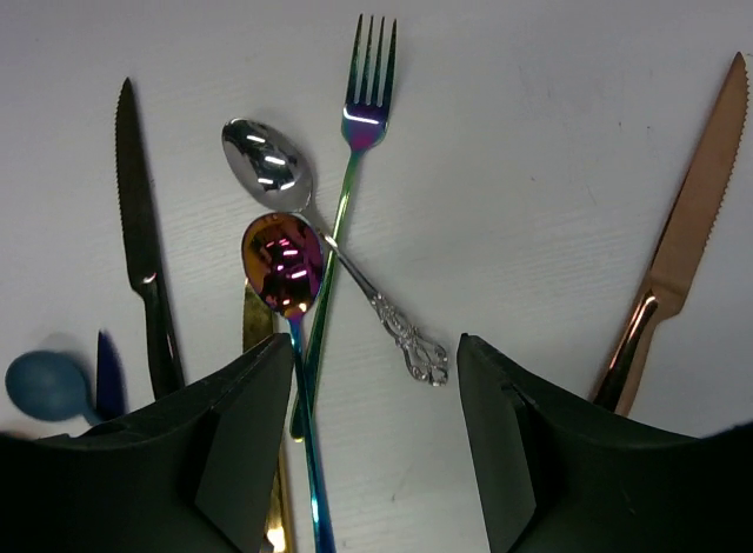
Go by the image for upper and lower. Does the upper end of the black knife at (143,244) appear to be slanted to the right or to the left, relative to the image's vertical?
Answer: left
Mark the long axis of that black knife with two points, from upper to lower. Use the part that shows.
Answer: (117,79) and (169,396)
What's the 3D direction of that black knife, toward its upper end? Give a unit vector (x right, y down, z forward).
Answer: (-0.19, -0.98, 0.05)
